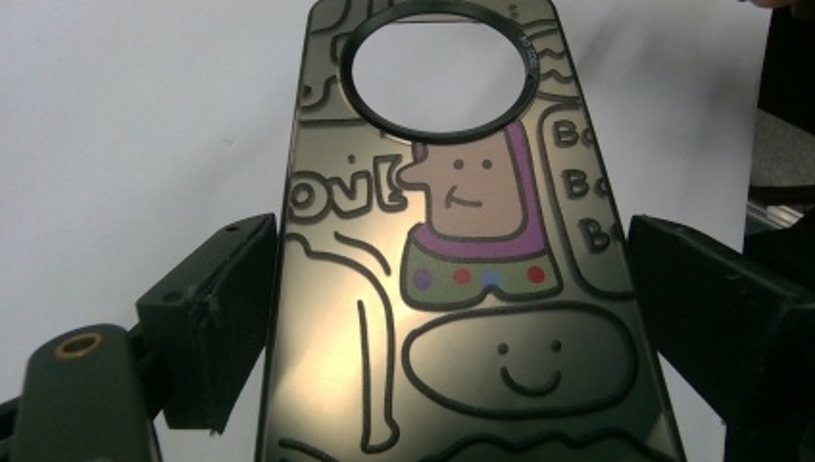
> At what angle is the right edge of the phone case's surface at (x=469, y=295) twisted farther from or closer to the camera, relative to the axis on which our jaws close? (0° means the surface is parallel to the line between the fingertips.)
1 degree farther
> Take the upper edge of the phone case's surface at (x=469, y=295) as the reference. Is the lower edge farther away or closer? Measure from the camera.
Closer
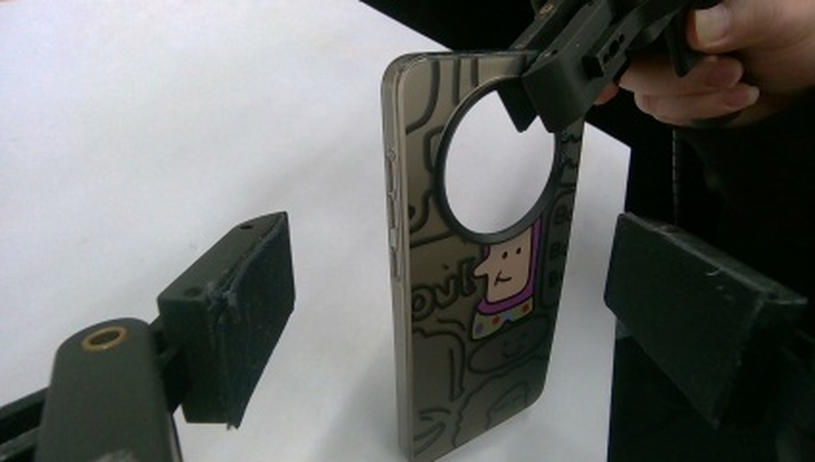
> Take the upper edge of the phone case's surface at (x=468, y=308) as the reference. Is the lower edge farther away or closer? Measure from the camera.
Farther away
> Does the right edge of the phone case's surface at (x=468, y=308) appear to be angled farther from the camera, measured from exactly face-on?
Yes
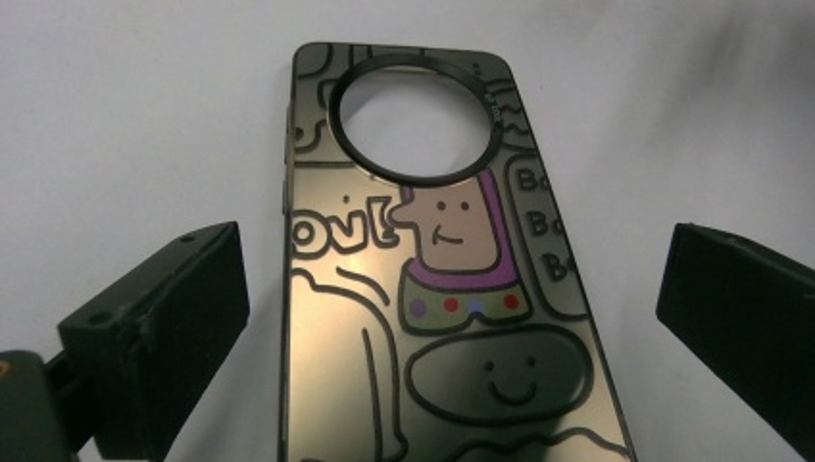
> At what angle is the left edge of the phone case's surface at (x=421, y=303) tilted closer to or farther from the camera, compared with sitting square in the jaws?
8 degrees closer
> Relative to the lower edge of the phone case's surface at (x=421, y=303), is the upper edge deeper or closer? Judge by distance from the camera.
Deeper
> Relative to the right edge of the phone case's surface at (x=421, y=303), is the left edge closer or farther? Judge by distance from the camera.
Closer
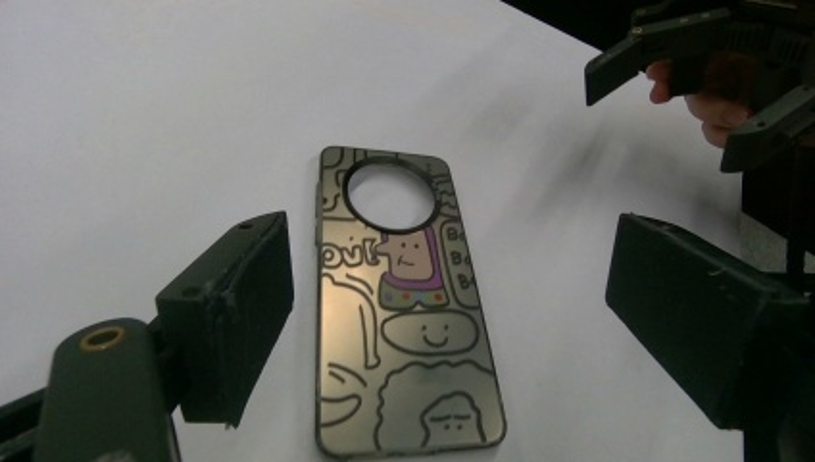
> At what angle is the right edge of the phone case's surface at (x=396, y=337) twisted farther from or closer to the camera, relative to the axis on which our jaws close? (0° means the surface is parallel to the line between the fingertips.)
14 degrees farther
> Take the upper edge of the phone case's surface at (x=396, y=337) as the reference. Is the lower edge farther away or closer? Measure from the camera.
Closer
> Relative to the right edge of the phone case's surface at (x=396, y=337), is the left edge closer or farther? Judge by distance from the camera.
Closer
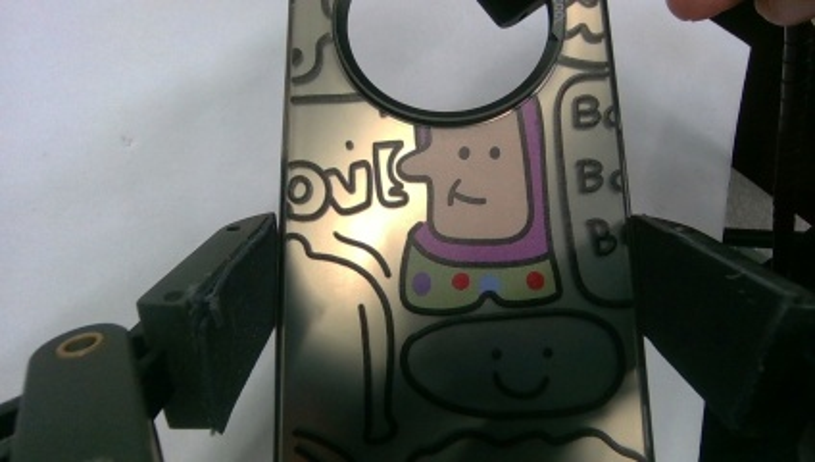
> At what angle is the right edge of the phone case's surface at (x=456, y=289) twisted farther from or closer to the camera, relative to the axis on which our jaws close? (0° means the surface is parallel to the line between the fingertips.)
1 degree closer
